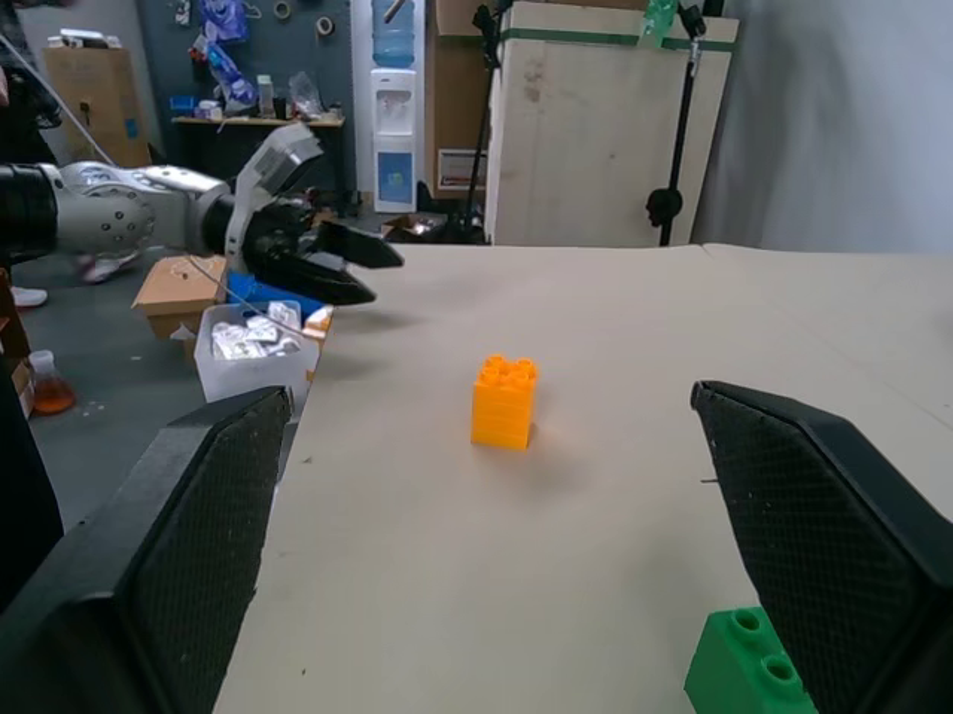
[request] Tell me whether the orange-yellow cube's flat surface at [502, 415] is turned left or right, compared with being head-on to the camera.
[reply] left
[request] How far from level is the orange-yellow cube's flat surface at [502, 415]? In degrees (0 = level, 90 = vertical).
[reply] 87 degrees
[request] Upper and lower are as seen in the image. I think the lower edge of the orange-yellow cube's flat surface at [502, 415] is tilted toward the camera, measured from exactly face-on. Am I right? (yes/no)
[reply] no
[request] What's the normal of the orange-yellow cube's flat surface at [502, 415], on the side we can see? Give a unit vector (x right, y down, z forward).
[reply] x=-0.19, y=0.40, z=-0.89
